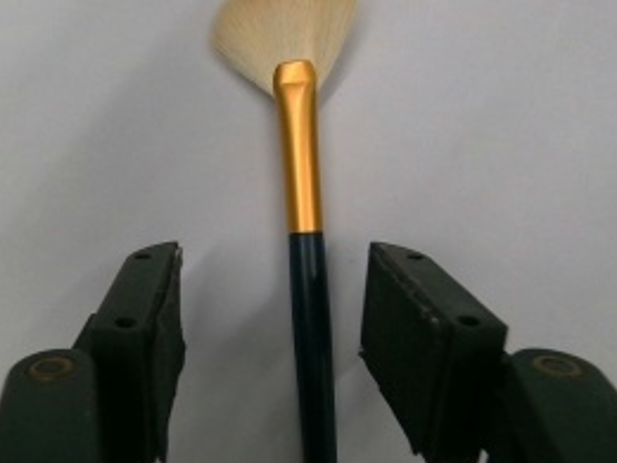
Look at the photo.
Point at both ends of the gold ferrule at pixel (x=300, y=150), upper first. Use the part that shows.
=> (x=293, y=61) and (x=306, y=232)
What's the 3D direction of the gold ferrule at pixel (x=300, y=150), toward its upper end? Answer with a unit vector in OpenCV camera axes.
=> x=-0.08, y=-0.99, z=0.07
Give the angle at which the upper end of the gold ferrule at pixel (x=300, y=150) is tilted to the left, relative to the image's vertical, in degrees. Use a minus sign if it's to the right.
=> 4
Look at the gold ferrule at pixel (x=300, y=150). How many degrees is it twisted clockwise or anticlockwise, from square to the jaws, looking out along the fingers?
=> Anticlockwise by 5 deg.
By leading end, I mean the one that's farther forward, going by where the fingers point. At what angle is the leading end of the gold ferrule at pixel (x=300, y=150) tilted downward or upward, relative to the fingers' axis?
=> Up by 73 deg.
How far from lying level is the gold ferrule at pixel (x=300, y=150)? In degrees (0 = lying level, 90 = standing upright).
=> 0 deg.
